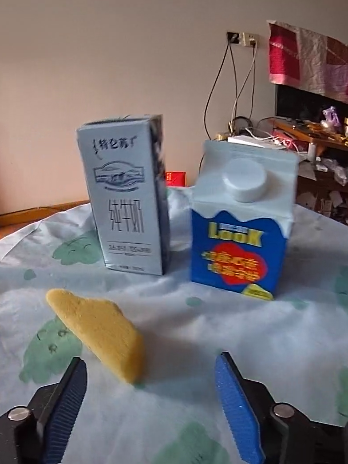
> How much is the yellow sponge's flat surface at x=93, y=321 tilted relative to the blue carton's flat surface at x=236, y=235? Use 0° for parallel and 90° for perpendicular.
86 degrees
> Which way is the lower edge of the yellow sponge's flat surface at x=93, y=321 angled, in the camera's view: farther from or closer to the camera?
Closer
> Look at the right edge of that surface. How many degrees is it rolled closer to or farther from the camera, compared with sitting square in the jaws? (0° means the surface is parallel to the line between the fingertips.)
5 degrees closer
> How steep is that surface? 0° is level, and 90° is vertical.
2 degrees
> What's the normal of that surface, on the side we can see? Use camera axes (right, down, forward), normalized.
x=-0.03, y=-0.82, z=-0.57
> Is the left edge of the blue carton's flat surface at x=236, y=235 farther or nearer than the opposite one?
Farther
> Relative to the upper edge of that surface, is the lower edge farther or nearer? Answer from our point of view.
Farther
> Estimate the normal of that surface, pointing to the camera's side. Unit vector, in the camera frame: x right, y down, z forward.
x=-0.34, y=0.49, z=-0.81
